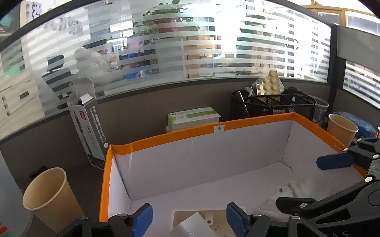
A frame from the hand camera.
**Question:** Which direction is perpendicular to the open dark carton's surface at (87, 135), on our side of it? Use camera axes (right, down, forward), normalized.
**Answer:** (-0.45, 0.43, -0.78)

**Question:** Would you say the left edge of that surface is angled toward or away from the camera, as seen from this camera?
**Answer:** Away.

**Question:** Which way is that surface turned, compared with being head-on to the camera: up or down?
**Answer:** Down.

